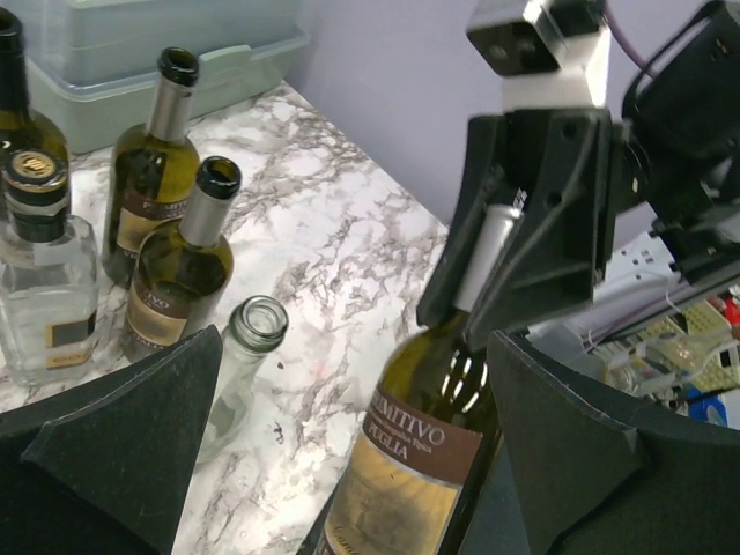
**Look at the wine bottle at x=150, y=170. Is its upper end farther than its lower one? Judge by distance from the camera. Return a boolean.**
False

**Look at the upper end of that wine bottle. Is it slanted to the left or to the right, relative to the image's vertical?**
To the right.

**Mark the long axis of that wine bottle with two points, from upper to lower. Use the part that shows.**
x=195, y=56 and x=106, y=282

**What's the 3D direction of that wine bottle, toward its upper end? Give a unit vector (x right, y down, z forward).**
x=0.57, y=-0.58, z=-0.58

